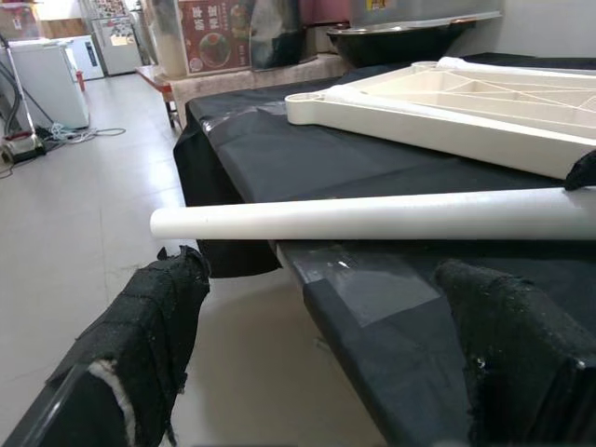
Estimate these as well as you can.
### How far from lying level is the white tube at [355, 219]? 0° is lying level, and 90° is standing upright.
3°

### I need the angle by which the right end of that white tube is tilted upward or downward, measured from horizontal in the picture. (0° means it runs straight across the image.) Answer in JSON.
{"direction": "up", "degrees": 2}

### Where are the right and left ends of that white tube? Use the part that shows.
[595, 212] and [151, 225]

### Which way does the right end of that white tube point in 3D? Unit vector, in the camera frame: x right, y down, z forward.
x=0.97, y=-0.03, z=-0.24

